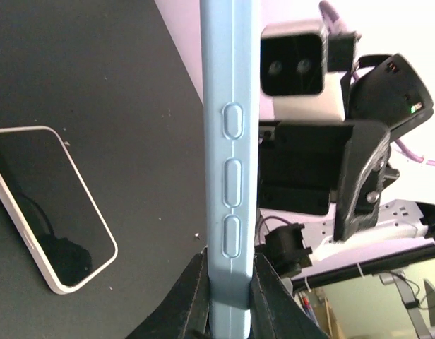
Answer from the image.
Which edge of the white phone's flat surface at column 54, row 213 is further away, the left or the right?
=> Right
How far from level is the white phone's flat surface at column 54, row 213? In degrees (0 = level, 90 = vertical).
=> 1°
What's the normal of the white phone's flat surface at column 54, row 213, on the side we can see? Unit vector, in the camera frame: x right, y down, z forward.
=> x=0.86, y=-0.37, z=-0.36
